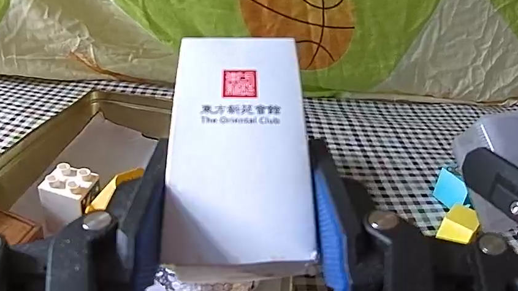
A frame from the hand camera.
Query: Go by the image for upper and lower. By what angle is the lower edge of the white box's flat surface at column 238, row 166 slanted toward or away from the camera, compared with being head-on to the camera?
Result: Toward by 21 degrees.
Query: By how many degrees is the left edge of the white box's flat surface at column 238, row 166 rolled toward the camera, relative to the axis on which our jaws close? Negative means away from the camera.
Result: 1
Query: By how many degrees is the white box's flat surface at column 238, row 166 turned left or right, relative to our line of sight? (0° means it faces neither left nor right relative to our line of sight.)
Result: Right by 2 degrees.
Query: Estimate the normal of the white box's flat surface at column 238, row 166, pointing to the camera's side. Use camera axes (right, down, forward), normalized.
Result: (0.08, -0.41, -0.91)
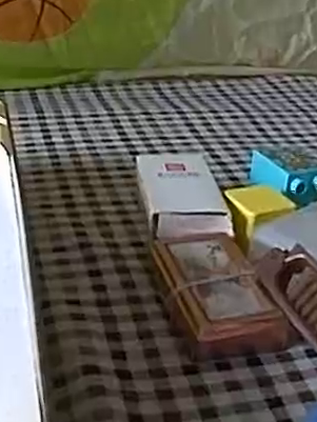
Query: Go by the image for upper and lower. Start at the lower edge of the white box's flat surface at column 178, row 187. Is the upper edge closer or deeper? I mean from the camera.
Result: Deeper.
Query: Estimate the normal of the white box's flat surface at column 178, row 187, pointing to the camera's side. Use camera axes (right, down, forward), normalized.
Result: (0.06, -0.89, -0.46)
